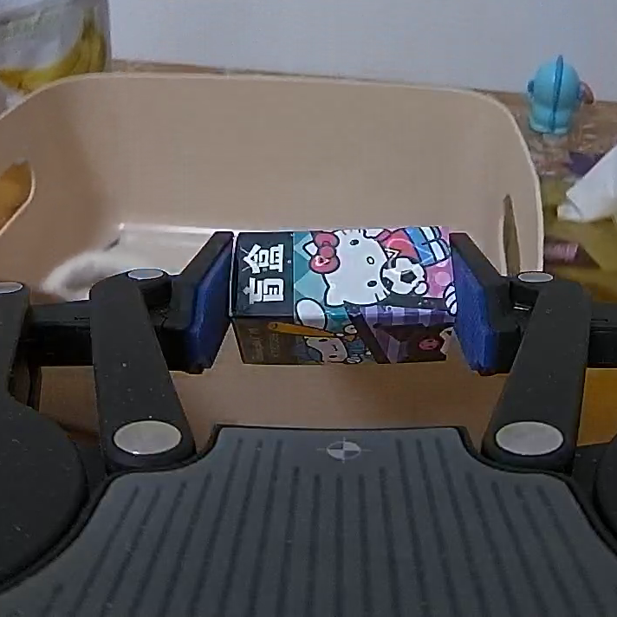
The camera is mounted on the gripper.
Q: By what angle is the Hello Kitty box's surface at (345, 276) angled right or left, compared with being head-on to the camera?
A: 2° left
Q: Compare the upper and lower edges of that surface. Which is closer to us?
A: the lower edge
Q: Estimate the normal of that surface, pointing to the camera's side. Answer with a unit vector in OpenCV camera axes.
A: (-0.07, -0.53, -0.85)
